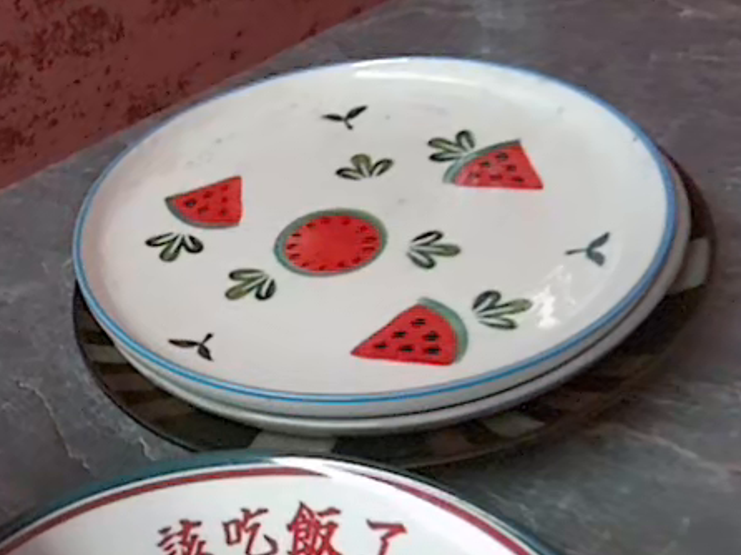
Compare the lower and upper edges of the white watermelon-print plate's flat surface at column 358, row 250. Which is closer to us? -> Lower
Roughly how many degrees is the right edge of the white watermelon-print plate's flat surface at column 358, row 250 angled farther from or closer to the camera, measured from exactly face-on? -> Closer by 5 degrees
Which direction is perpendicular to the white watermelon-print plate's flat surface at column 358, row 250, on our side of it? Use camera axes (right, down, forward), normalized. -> [-0.04, -0.81, -0.58]
